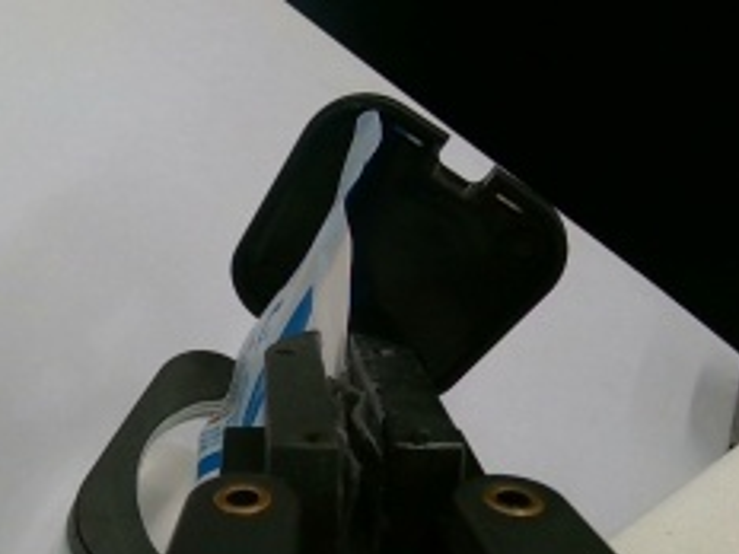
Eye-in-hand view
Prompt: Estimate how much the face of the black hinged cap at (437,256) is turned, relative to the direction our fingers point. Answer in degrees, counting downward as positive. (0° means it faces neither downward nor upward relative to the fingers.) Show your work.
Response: Normal (right, down, forward): [-0.19, 0.33, -0.92]
Fingers: [-0.14, -0.16, 0.98]
Result: 12

